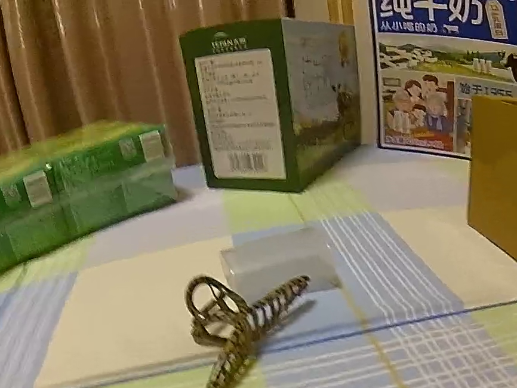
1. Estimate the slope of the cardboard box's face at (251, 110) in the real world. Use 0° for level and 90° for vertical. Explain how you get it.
Normal (right, down, forward): [-0.44, 0.33, -0.83]
Up: [-0.11, -0.94, -0.32]
Result: 90 degrees
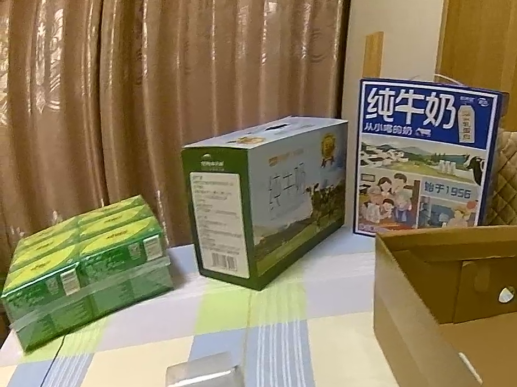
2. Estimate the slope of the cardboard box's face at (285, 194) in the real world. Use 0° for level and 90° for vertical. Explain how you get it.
Normal (right, down, forward): [0.79, 0.10, -0.61]
Up: [-0.09, -0.95, -0.29]
Result: 90 degrees
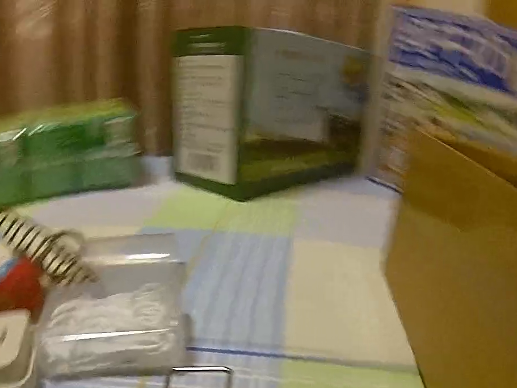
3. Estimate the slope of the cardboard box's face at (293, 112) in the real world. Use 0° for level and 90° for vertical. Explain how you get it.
Normal (right, down, forward): [0.75, 0.24, -0.62]
Up: [0.08, -0.95, -0.30]
Result: 89 degrees
